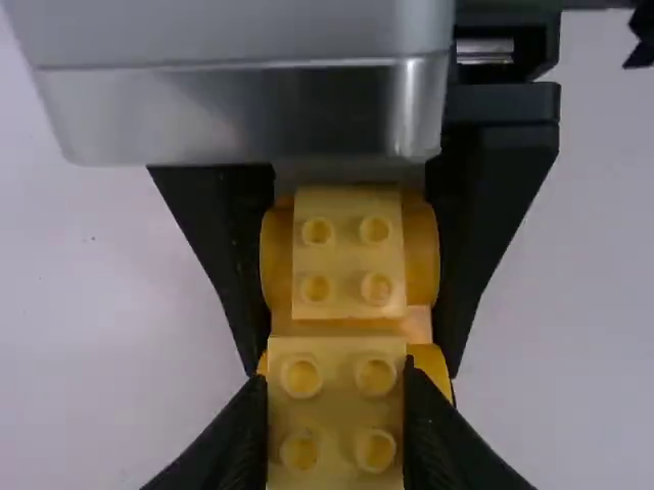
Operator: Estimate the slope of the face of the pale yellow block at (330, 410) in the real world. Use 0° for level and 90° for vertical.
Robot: 9 degrees
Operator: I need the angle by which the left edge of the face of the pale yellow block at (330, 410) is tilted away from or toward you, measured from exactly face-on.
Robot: 2 degrees toward me
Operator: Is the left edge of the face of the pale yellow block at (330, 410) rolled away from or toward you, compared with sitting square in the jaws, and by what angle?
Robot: 3 degrees toward me
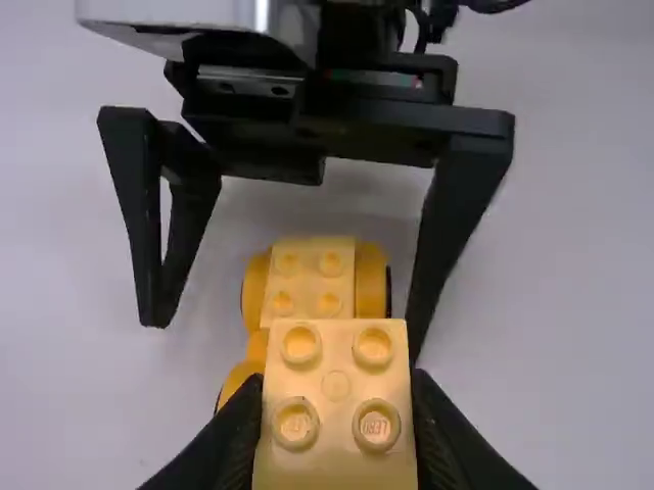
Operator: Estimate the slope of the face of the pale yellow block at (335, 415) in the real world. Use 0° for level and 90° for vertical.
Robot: 4 degrees
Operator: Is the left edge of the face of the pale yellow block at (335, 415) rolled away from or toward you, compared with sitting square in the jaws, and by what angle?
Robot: 2 degrees away from me
